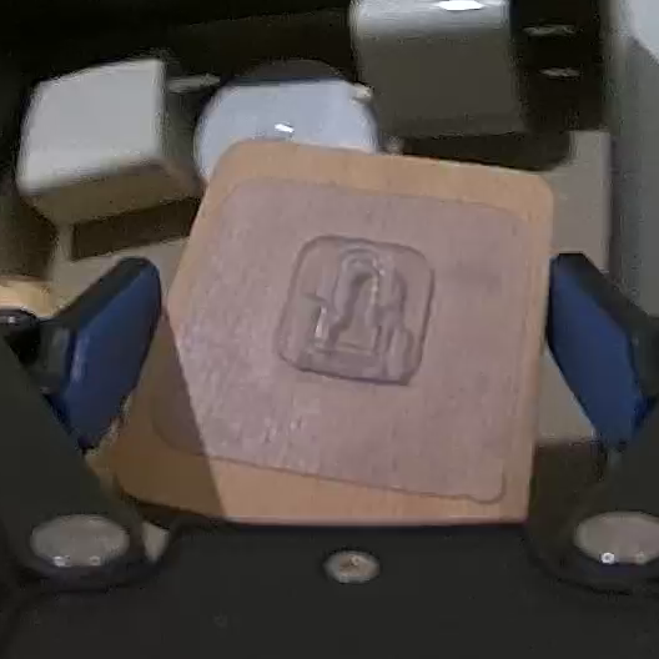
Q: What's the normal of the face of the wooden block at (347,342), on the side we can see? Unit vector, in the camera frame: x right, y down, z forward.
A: (-0.12, -0.37, -0.92)
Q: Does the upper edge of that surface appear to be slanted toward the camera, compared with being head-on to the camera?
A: no
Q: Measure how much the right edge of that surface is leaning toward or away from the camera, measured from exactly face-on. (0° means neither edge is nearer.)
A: 6° toward the camera
